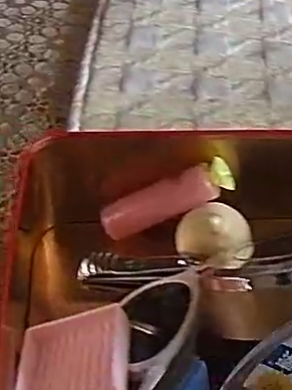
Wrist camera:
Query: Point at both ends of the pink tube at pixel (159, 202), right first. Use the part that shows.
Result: (215, 177) and (103, 227)
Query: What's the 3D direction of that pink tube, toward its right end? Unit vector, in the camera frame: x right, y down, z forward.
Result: (0.87, -0.39, -0.30)
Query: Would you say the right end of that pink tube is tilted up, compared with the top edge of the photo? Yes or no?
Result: Yes
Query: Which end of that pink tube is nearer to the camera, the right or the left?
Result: Right
